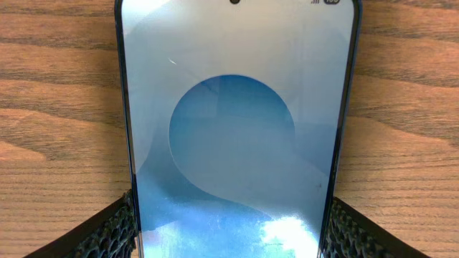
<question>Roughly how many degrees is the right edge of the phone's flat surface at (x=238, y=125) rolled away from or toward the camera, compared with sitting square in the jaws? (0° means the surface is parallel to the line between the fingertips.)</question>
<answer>2 deg toward the camera</answer>
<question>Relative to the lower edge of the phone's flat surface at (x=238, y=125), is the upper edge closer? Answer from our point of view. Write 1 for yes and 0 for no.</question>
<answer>1</answer>
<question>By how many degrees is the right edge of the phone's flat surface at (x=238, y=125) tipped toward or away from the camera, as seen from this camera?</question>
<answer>0 deg</answer>
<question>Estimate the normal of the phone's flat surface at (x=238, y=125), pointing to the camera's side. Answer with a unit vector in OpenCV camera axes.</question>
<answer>[-0.04, 0.28, -0.96]</answer>
